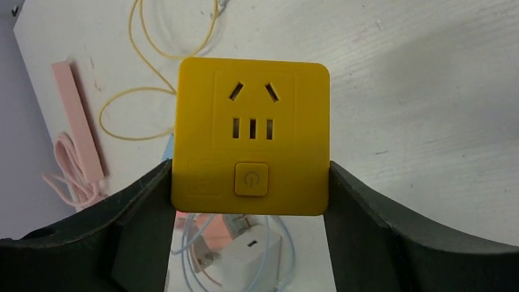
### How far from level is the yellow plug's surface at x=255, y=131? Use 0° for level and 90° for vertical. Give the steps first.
Normal (right, down, forward): (0.10, 0.03, -1.00)
Up: (-0.65, 0.27, -0.71)
Result: 49 degrees

